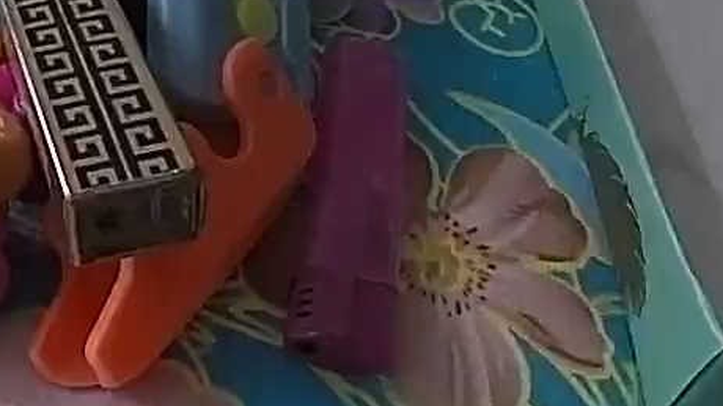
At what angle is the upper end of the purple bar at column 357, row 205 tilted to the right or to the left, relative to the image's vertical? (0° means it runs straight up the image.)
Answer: 4° right
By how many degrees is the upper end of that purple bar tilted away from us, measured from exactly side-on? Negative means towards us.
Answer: 42
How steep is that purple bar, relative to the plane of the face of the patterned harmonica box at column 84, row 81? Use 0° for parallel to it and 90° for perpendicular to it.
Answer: 5°
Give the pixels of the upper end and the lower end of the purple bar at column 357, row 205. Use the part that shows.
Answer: column 365, row 37 and column 342, row 372
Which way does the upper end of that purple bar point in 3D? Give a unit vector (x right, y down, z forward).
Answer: x=0.05, y=-0.76, z=0.65
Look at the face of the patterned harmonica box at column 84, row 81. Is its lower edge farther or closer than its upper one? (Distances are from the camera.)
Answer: closer
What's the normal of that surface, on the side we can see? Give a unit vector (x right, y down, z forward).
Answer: x=0.16, y=-0.70, z=-0.70
